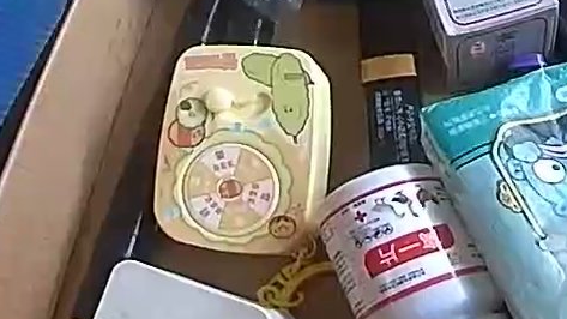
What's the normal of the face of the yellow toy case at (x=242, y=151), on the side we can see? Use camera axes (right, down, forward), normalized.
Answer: [-0.26, -0.16, -0.95]
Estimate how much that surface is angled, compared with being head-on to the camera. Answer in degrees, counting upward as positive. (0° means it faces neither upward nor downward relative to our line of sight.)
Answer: 10
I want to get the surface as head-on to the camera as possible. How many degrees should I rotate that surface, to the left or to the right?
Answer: Turn it right by 18°
